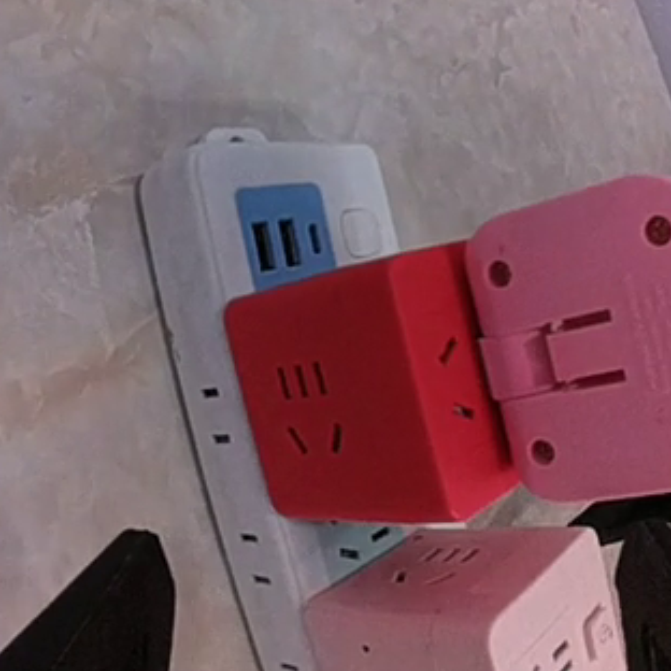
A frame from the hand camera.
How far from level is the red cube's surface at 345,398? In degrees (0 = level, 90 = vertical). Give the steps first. Normal (right, down, forward): x=-0.68, y=0.19, z=-0.70
Up: x=0.70, y=-0.14, z=-0.70
Result: 89 degrees
